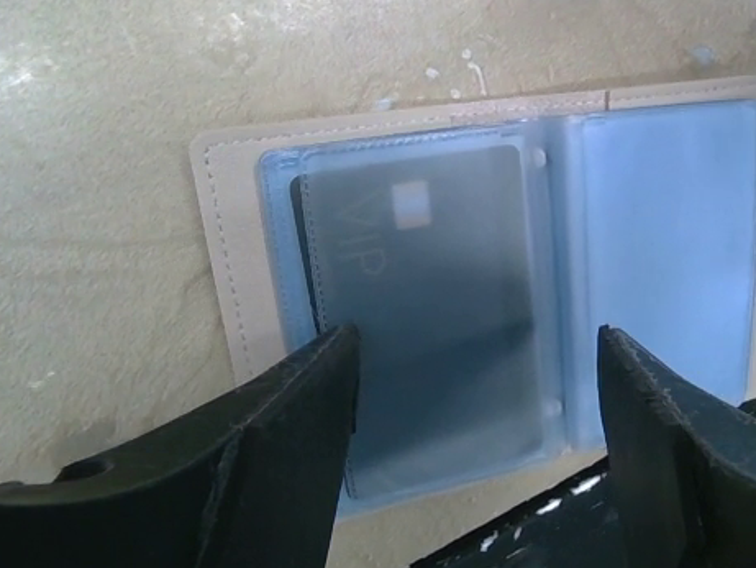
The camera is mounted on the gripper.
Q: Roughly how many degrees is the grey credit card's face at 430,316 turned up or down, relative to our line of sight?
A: 17 degrees down
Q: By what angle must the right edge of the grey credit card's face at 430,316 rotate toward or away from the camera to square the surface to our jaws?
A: Turn it 20 degrees toward the camera
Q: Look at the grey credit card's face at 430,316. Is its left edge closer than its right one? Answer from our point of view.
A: Yes
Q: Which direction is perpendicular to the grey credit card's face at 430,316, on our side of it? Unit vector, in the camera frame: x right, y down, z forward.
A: (0.16, 0.24, -0.96)
